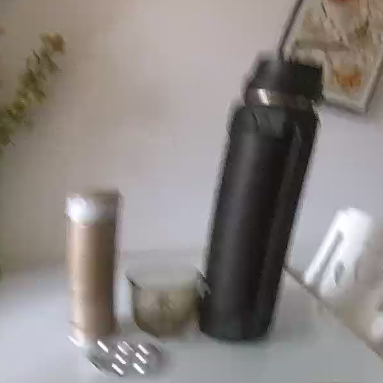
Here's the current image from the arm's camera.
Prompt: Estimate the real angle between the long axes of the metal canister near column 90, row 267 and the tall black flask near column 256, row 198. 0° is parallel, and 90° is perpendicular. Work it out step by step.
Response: Ends: lower column 92, row 344; upper column 95, row 191
Axis, upper to lower (right, down, forward): x=-0.12, y=0.99, z=0.11
Other ends: upper column 294, row 61; lower column 233, row 340
Other axis, lower to upper: x=0.11, y=-0.99, z=-0.10
Result: 1°

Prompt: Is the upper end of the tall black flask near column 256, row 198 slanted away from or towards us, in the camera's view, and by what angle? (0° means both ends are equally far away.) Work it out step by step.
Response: Ends: upper column 294, row 61; lower column 233, row 340
Axis, lower to upper (right, down, forward): x=0.11, y=-0.99, z=-0.10
Result: towards by 7°

